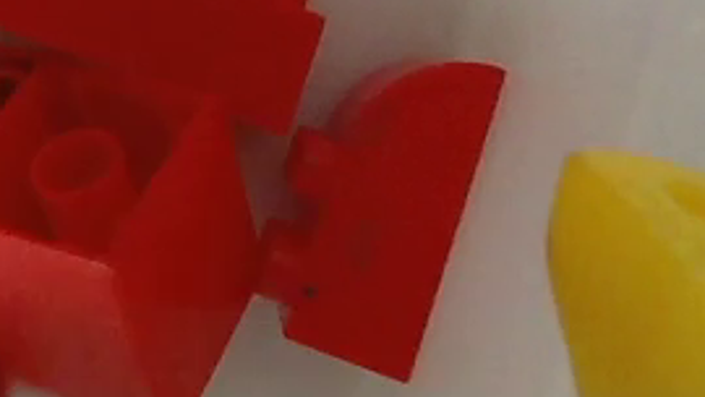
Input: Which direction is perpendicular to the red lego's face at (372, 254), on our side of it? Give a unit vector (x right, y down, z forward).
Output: [-0.11, 0.14, -0.98]
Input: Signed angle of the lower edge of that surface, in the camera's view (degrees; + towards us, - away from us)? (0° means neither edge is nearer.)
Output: -11
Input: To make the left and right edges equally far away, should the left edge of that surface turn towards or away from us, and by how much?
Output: Turn it towards us by 5°
